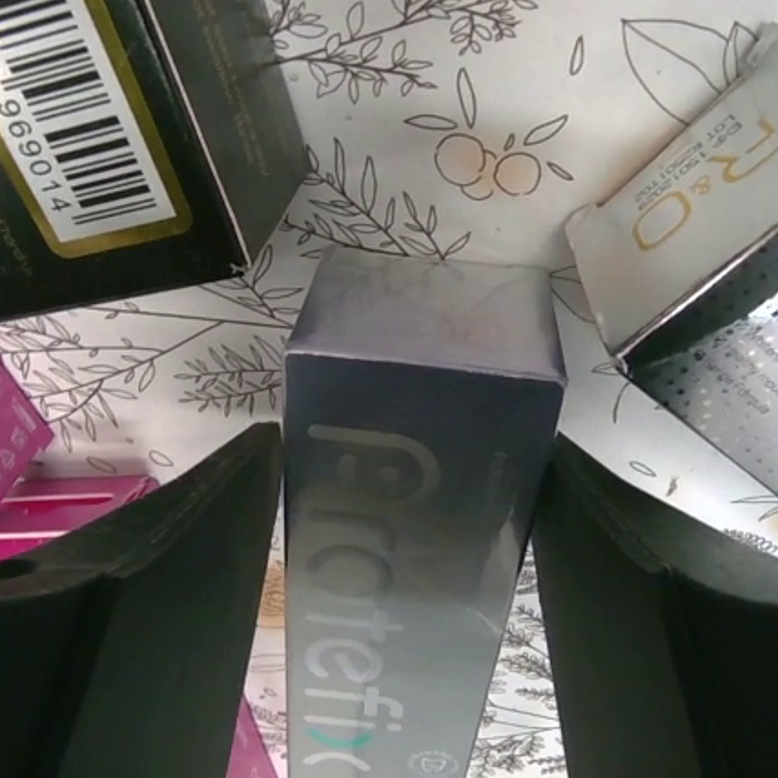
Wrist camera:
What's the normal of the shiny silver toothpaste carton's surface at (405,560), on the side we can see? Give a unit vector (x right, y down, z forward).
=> [-0.09, 0.57, -0.82]
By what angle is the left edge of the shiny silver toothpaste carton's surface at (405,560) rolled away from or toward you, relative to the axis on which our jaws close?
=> 4 deg away
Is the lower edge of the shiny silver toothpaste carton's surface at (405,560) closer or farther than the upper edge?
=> farther
